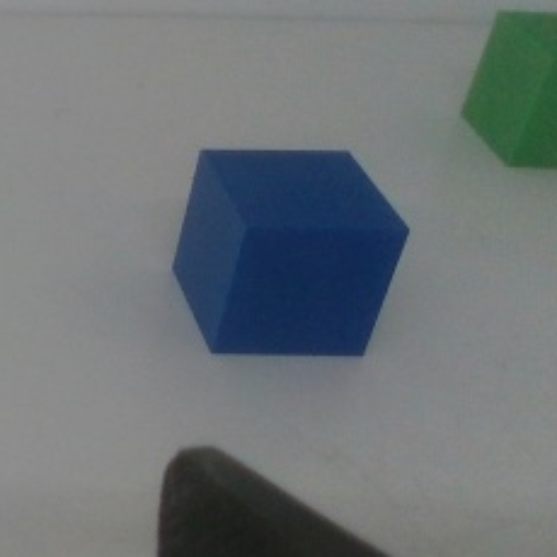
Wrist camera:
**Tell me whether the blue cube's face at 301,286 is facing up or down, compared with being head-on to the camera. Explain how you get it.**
Normal (right, down, forward): [0.28, 0.62, -0.73]
Result: down

